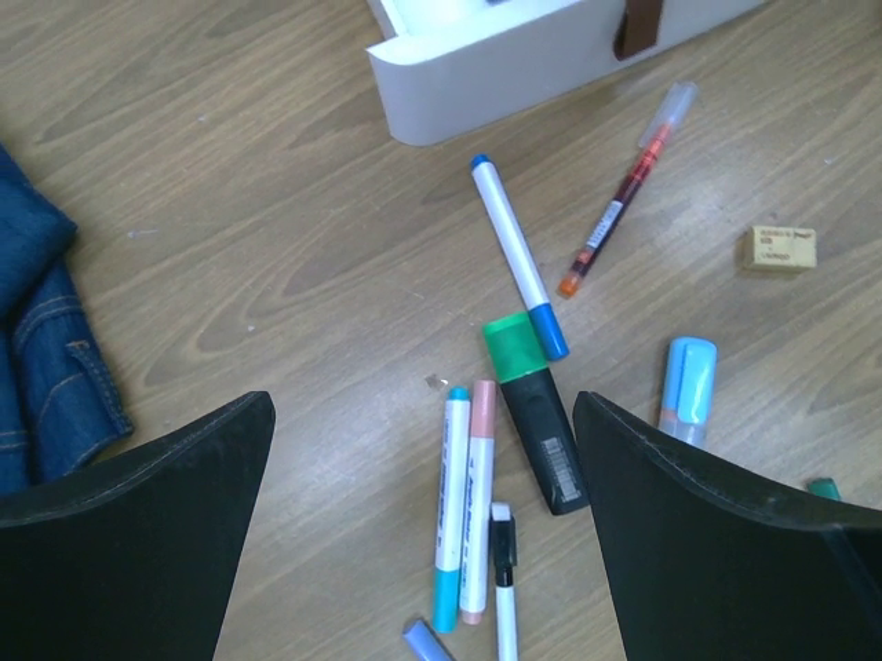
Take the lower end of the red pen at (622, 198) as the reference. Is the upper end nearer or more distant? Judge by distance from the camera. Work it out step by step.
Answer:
Ends: upper (690, 82); lower (563, 297)
Axis, lower to upper (right, down, forward): (0.52, -0.84, 0.13)
Result: more distant
